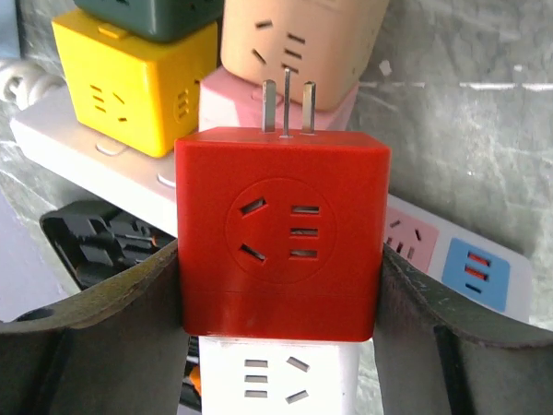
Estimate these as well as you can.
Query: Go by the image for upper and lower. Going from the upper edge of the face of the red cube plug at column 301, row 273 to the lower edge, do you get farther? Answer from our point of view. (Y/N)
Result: Y
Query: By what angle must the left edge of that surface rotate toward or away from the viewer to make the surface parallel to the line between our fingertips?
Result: 0°
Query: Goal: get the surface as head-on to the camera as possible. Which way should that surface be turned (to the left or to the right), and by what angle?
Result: 0°
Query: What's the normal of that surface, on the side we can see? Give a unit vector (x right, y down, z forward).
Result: (-0.06, 0.07, -1.00)
